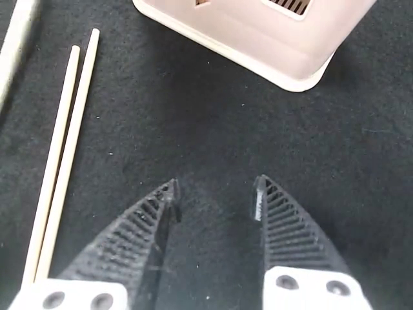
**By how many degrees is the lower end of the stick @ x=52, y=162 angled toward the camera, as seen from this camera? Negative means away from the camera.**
12

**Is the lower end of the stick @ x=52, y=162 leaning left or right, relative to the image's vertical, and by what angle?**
12 degrees left

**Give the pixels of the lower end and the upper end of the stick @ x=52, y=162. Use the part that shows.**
x=26, y=288 and x=77, y=46

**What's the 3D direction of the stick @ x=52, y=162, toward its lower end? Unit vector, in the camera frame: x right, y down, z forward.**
(-0.06, 0.96, -0.26)

